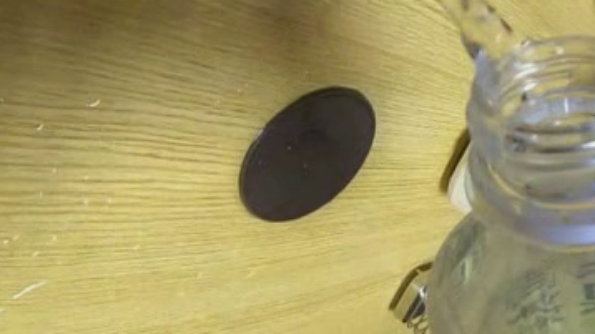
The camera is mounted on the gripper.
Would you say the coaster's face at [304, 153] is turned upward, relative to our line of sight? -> No.
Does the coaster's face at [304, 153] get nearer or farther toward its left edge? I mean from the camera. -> Nearer.
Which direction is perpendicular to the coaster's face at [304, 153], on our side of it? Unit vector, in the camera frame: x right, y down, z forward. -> (0.56, 0.53, -0.64)
